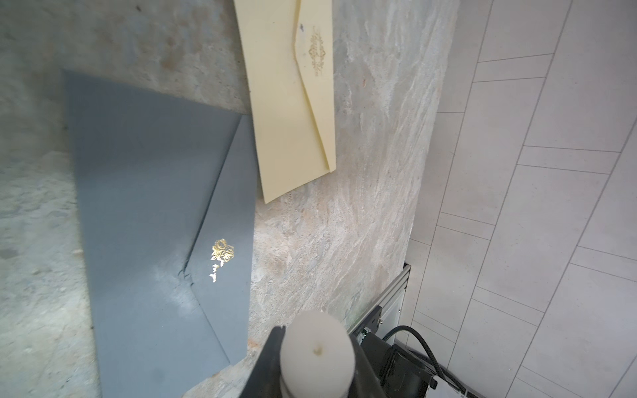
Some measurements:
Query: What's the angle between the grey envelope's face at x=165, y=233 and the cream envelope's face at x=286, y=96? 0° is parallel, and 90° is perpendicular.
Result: 1 deg.
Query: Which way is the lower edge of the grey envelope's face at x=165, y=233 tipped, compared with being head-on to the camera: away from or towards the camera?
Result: Away.
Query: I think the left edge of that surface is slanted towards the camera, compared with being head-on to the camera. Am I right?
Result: Yes.
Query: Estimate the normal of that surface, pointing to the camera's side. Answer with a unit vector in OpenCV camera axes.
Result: (0.75, 0.22, -0.62)
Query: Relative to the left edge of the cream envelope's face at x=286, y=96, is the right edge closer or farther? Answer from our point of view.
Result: Farther.
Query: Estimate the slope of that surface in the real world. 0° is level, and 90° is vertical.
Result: 0 deg.
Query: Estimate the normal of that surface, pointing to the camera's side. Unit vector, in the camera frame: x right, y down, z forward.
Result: (0.76, 0.23, -0.60)
